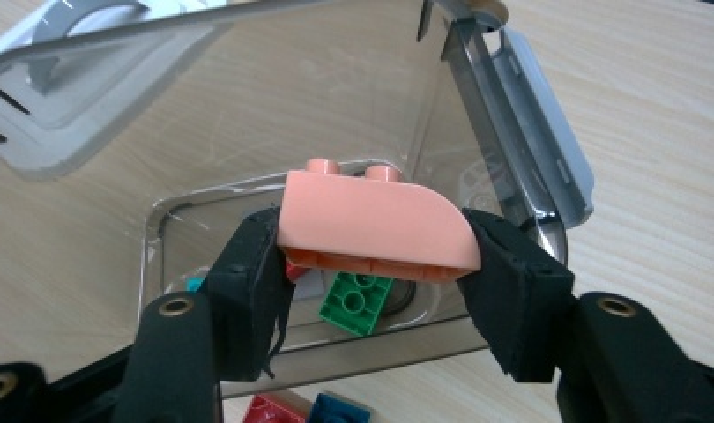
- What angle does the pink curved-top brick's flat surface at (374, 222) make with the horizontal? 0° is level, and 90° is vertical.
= 5°
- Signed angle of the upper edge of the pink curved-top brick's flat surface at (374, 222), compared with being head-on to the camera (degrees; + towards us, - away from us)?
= -21
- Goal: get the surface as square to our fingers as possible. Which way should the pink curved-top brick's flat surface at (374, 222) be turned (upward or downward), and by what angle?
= turn it down by 41°
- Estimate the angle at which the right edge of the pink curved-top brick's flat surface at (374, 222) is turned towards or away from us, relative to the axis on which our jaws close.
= 0°
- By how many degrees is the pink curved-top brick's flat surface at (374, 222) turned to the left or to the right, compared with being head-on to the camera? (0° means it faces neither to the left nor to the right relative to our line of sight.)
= right by 5°
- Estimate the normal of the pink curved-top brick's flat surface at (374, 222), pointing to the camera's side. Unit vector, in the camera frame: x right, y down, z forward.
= (0.04, -0.39, -0.92)
